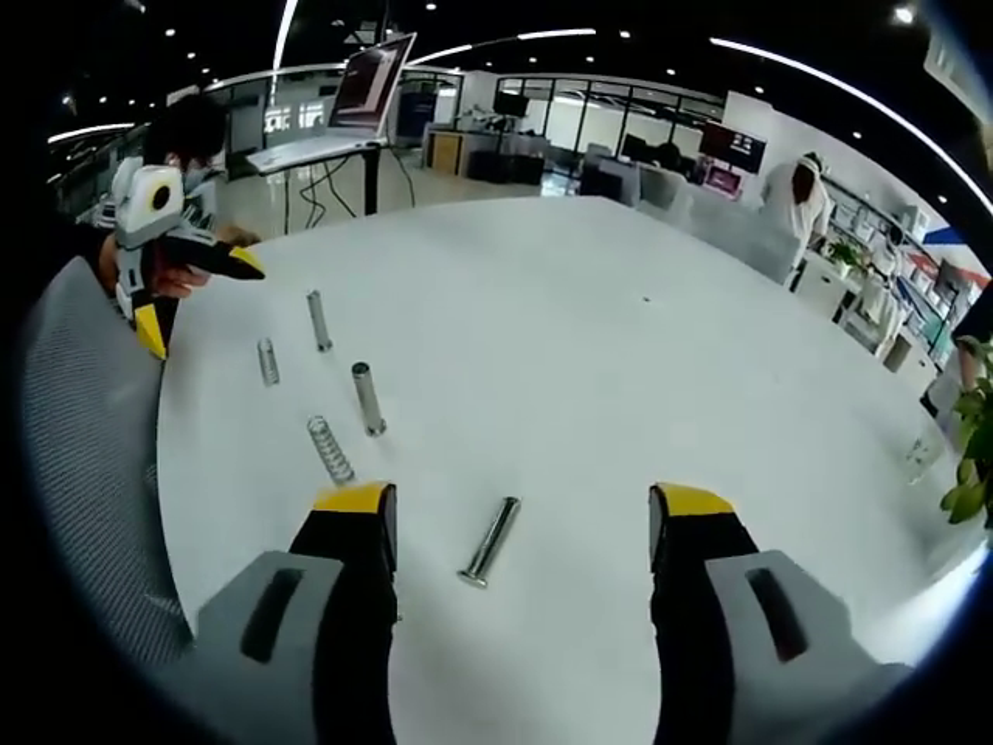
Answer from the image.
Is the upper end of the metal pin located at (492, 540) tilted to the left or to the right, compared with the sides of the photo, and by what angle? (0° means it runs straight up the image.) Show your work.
Ends: upper (514, 497); lower (470, 583)
Result: 27 degrees to the right
